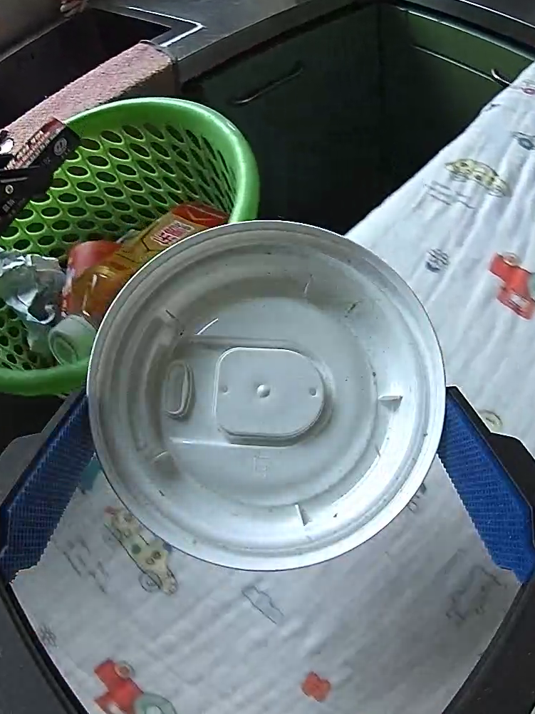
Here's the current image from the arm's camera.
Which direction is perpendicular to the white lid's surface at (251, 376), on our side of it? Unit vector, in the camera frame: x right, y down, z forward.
[-0.06, -0.28, -0.96]
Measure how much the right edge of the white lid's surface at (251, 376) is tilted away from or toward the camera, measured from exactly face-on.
Toward the camera by 5 degrees
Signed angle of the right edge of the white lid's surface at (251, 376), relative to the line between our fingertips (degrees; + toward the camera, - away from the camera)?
4
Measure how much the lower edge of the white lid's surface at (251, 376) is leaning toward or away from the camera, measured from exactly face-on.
Toward the camera by 14 degrees
